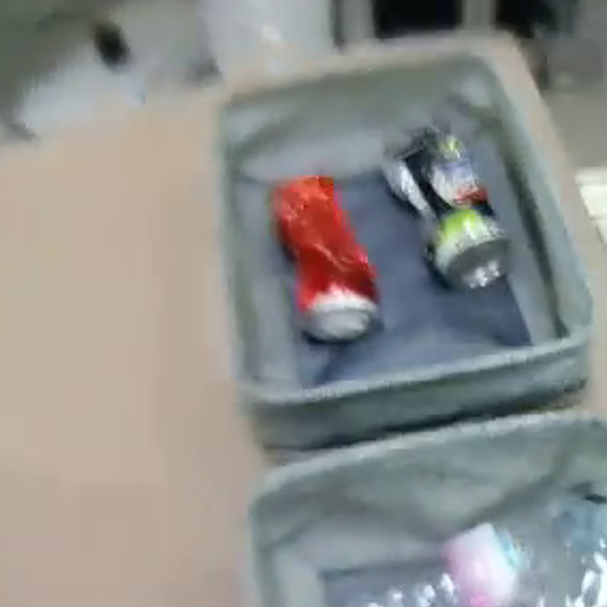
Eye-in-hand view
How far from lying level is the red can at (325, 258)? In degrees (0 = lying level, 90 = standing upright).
4 degrees.
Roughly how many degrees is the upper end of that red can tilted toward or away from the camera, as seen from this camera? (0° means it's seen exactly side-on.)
36 degrees away.
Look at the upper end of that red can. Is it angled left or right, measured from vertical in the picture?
Left.
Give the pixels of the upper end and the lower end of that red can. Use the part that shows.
(297, 176) and (354, 339)
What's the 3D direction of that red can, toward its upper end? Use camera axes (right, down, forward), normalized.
[-0.27, -0.80, 0.54]
